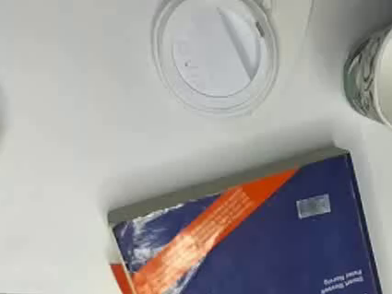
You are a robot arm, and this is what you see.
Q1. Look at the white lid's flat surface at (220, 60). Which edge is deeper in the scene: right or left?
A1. right

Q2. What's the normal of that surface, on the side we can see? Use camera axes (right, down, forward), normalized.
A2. (0.10, 0.04, -0.99)

